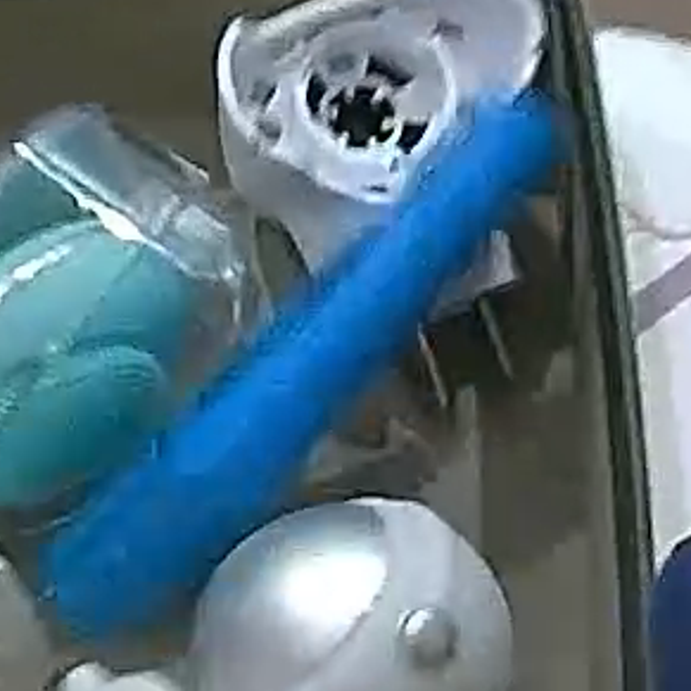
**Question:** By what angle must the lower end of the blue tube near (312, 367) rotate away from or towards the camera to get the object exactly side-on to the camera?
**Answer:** turn it 14 degrees away from the camera

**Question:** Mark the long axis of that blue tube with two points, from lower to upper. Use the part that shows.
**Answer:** (64, 634) and (548, 89)

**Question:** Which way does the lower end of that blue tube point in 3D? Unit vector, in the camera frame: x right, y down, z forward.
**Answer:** (-0.64, 0.73, -0.24)

